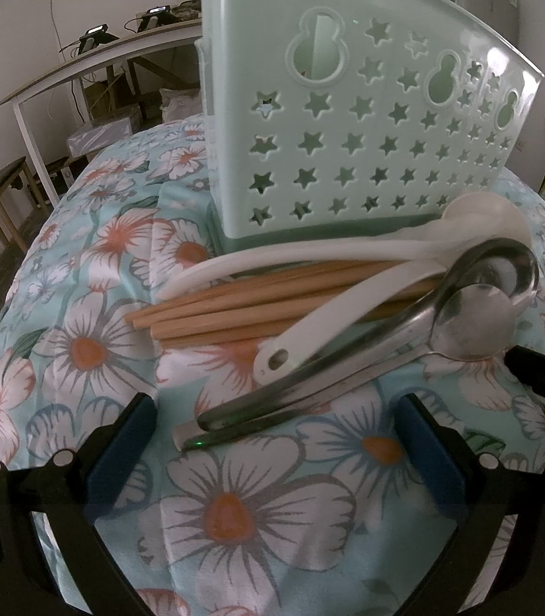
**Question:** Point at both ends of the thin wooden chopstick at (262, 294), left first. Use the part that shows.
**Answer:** (131, 323) and (395, 267)

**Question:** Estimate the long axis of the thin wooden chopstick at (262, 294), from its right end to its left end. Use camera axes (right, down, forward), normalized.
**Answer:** (-0.98, 0.20, 0.04)

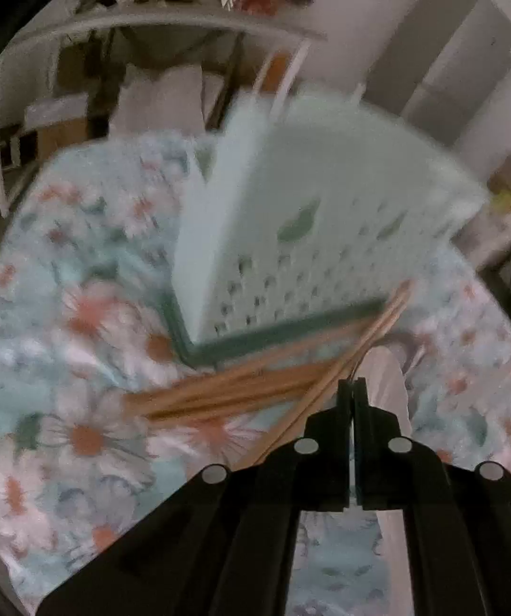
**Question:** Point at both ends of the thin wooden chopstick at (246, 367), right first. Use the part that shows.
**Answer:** (369, 319) and (125, 413)

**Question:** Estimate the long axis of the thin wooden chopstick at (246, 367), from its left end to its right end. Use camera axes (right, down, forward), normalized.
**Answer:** (0.89, -0.24, 0.39)

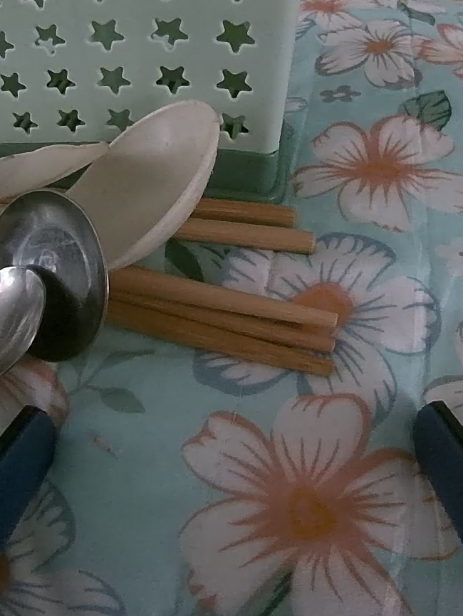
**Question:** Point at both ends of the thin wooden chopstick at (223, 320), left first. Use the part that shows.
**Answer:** (112, 294) and (334, 345)

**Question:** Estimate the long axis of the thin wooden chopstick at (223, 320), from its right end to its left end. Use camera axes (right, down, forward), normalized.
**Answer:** (-0.97, -0.22, 0.06)

